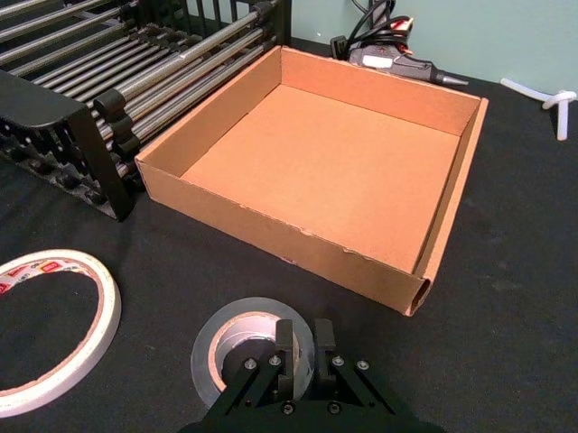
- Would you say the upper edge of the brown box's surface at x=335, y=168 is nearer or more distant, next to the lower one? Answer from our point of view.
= More distant
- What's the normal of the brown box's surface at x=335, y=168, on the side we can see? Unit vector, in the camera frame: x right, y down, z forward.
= [0.01, -0.66, -0.75]
